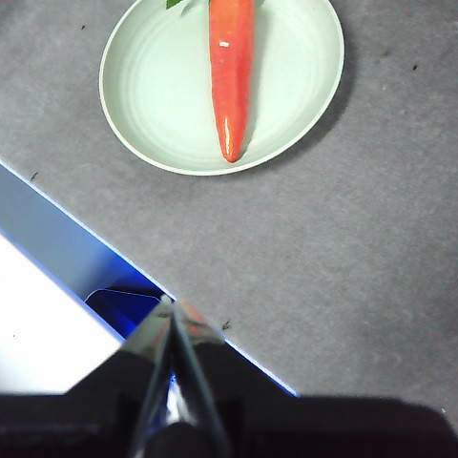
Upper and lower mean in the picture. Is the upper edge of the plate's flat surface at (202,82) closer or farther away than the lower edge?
Farther away
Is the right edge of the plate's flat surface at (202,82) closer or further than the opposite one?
Closer
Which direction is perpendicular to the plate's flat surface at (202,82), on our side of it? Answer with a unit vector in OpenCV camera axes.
x=-0.14, y=-0.28, z=-0.95
